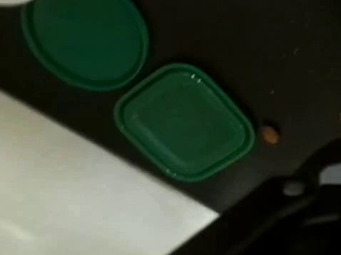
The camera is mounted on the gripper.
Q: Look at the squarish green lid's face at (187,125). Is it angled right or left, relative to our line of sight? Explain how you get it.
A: Normal (right, down, forward): (-0.34, 0.55, -0.77)
Result: Left.
